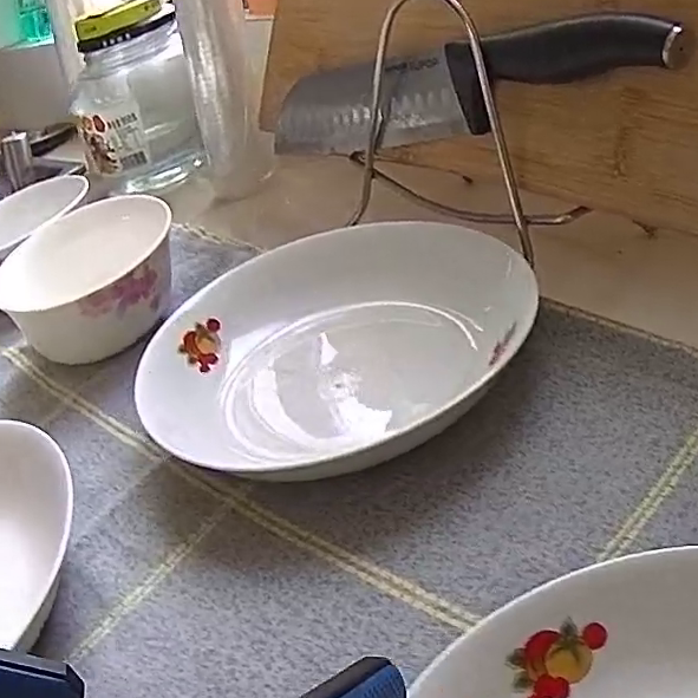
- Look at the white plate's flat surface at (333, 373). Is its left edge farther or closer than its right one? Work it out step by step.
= Normal (right, down, forward): [-0.26, -0.80, -0.54]
Result: Farther
